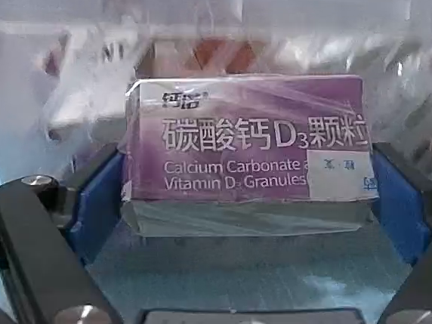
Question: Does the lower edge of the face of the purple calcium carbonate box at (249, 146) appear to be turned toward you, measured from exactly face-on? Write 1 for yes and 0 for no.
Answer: 1

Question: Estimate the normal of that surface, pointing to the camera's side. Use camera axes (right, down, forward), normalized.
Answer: (-0.01, -0.41, -0.91)

